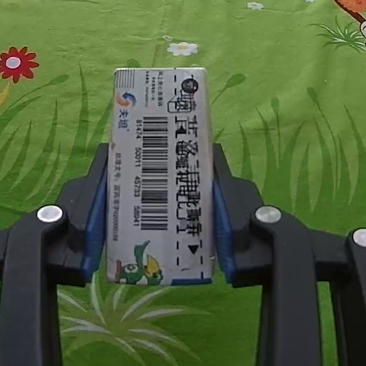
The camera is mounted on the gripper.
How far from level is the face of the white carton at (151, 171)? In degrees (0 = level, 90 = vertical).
4°.
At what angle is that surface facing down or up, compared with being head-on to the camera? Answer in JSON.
{"direction": "up", "degrees": 16}
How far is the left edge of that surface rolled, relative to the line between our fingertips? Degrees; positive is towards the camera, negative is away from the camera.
-5
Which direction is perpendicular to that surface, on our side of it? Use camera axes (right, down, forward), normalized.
(-0.02, -0.23, -0.97)
